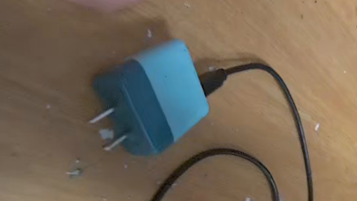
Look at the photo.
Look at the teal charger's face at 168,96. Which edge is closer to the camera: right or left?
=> the left edge
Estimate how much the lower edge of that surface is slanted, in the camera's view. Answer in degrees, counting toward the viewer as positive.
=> 5
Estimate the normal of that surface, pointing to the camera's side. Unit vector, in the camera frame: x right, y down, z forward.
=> [0.65, -0.06, -0.76]
